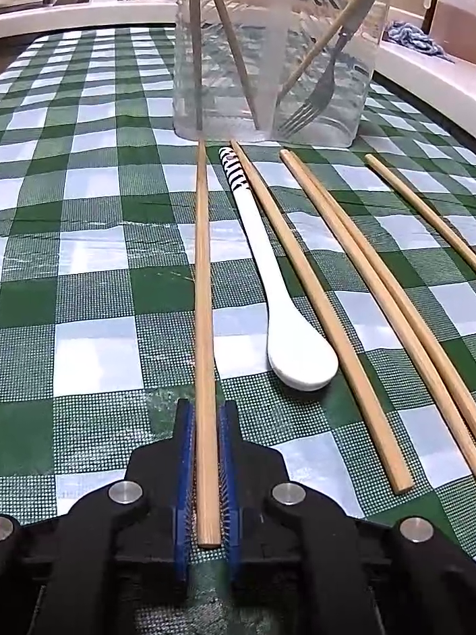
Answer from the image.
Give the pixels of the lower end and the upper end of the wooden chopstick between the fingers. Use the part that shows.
column 208, row 549 and column 201, row 140

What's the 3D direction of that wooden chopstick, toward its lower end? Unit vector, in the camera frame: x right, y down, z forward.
[0.07, 0.73, -0.68]

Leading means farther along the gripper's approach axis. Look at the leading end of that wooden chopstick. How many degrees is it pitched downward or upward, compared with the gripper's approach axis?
30 deg up.

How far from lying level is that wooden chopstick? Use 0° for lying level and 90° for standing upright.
2 deg.

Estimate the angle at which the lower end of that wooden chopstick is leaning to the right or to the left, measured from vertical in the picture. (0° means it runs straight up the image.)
1 deg right.

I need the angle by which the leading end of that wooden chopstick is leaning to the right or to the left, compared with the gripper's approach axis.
1 deg left.

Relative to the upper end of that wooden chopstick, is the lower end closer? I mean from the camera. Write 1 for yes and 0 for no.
1

